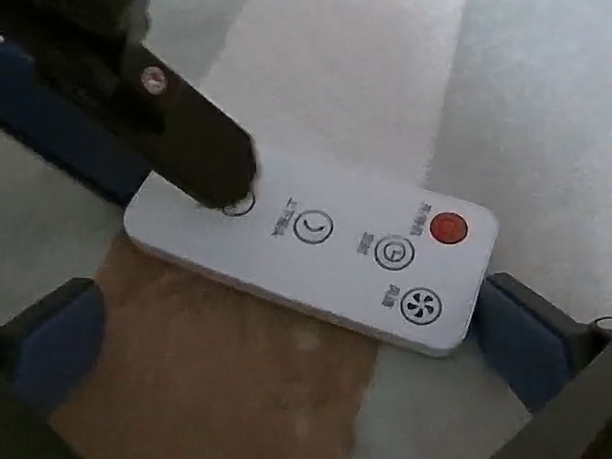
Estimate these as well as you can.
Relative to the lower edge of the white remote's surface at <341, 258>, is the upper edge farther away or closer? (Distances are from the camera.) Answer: Farther away
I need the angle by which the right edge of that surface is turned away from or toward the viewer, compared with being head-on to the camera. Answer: Away by 3 degrees
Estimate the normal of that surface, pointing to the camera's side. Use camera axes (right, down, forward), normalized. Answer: x=0.01, y=-0.51, z=-0.86
